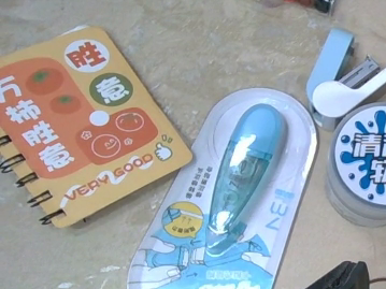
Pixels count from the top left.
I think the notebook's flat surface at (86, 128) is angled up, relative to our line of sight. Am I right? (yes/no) Yes
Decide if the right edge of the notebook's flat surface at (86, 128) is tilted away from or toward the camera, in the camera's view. Toward
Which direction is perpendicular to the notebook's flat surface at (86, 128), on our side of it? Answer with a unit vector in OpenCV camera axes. x=-0.17, y=-0.31, z=-0.93
